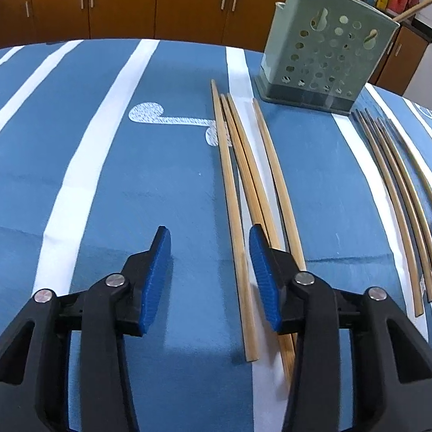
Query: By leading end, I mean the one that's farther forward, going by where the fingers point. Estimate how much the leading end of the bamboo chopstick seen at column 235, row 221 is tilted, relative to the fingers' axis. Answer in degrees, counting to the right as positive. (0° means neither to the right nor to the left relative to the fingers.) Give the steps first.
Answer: Ends: upper column 212, row 80; lower column 253, row 361
Axis, lower to upper (right, down, forward): [-0.09, -0.87, 0.49]
Fingers: [-0.03, -0.44, 0.90]
Result: -5
